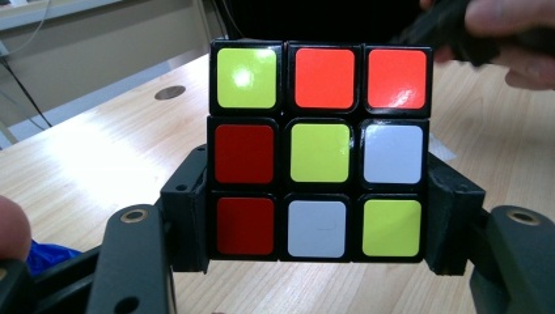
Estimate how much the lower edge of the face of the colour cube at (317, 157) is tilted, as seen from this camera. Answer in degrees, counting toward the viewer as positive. -3
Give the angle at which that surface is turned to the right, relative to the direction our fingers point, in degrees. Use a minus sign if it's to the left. -2
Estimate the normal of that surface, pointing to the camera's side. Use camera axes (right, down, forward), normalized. x=-0.03, y=0.06, z=-1.00
